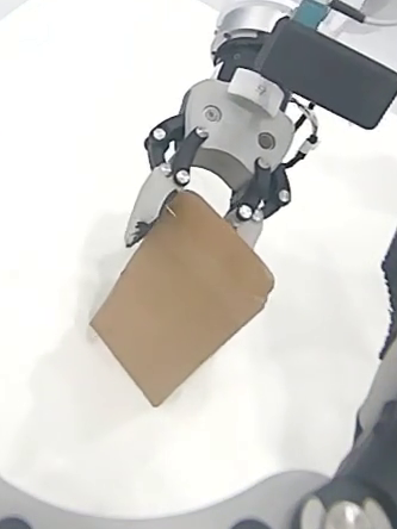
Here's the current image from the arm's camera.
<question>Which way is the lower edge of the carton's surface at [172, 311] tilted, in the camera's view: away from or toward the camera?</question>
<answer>away</answer>
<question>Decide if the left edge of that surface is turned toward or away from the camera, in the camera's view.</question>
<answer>away</answer>
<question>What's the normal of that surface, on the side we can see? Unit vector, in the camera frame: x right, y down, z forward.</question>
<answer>x=-0.55, y=0.45, z=-0.71</answer>
